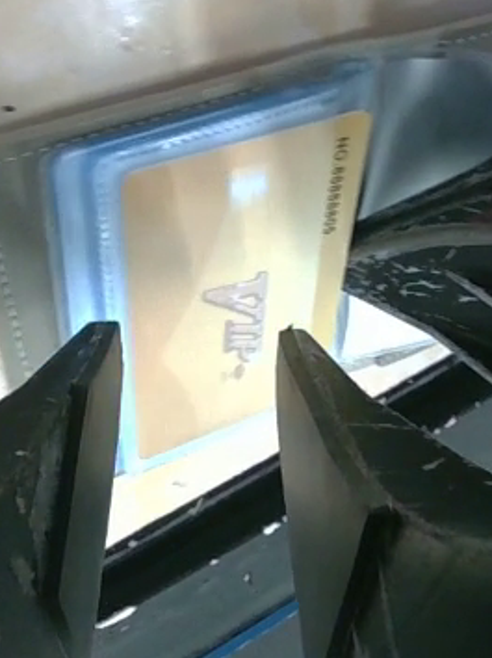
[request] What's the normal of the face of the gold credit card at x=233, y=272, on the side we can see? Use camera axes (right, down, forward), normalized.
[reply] [0.45, 0.61, -0.65]
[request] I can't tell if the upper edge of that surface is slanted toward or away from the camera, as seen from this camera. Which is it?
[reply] Toward
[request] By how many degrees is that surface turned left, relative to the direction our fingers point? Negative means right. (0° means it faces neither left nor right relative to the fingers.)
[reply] -25
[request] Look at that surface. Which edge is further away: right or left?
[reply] Right
